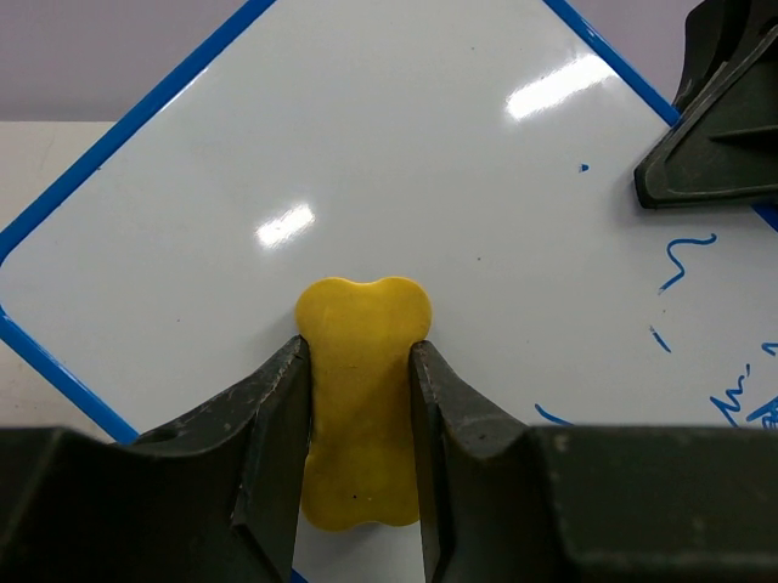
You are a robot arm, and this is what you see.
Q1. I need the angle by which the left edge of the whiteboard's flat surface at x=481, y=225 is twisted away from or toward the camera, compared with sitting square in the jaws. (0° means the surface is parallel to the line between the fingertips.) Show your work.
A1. Normal (right, down, forward): x=0.09, y=-0.05, z=-0.99
Line between the fingertips: x=1.00, y=0.00, z=0.01
Result: 4 deg toward the camera.

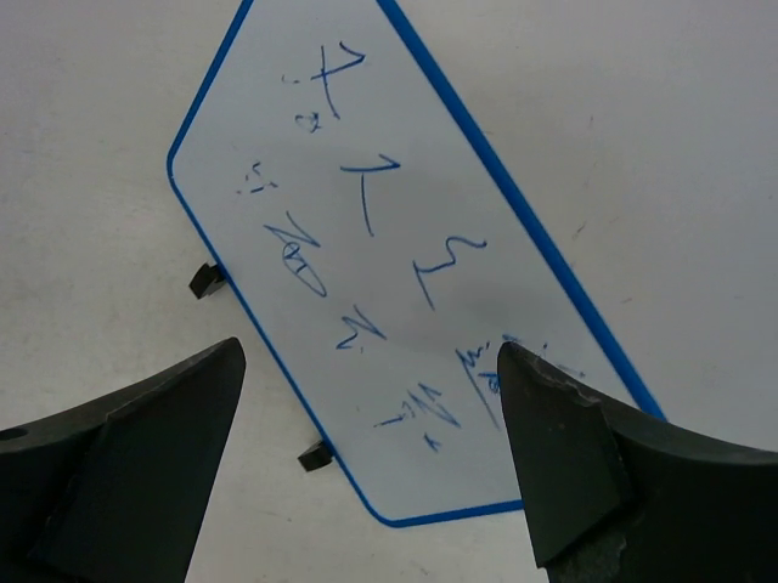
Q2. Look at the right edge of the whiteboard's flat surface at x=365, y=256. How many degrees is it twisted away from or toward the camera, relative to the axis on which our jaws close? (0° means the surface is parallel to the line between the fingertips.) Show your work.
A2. Normal (right, down, forward): x=-0.59, y=0.32, z=-0.74
Line between the fingertips: x=1.00, y=0.01, z=0.00
Result: 36 deg toward the camera.

